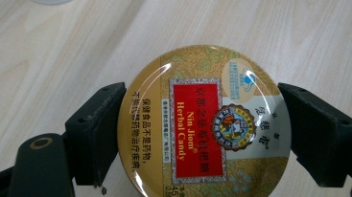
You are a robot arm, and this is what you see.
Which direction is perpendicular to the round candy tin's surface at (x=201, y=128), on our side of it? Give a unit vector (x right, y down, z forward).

[0.00, -0.08, -1.00]

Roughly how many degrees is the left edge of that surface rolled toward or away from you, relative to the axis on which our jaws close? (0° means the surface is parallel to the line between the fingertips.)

1 degree toward me

